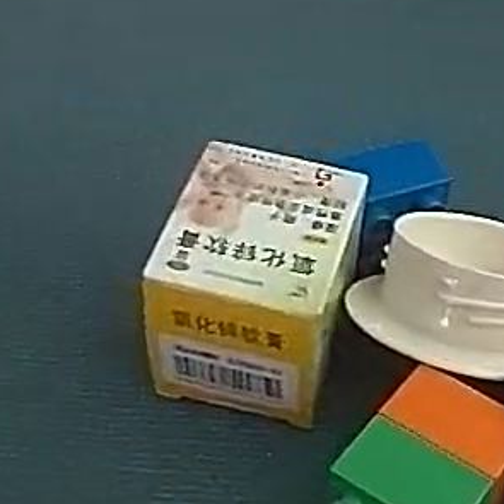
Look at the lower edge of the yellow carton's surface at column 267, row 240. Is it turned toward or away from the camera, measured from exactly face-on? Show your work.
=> Normal (right, down, forward): [0.01, -0.68, -0.73]
Result: Toward the camera
